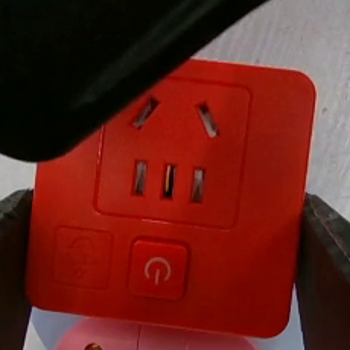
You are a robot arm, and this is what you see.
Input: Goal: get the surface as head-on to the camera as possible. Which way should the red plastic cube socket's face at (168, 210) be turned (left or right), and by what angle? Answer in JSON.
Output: {"turn": "right", "degrees": 4}
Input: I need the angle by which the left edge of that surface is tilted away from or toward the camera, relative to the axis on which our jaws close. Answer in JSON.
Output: {"direction": "away", "degrees": 1}
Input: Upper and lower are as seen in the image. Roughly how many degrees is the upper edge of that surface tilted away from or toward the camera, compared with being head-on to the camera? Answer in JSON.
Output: {"direction": "toward", "degrees": 5}
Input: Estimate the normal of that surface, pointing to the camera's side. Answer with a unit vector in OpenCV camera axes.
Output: [-0.06, 0.03, -1.00]
